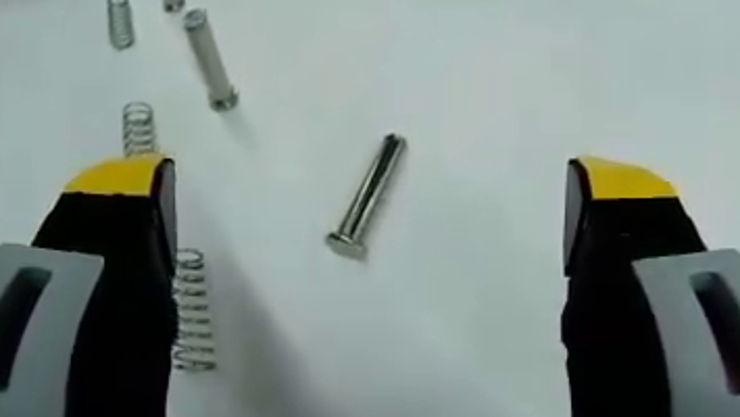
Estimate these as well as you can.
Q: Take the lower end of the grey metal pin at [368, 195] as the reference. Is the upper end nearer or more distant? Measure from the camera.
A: More distant
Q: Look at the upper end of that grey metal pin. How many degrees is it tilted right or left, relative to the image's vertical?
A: 25 degrees right
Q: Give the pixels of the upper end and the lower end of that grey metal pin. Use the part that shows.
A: [396, 134] and [339, 255]
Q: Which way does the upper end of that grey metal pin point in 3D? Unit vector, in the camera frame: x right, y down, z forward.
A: [0.38, -0.86, 0.34]
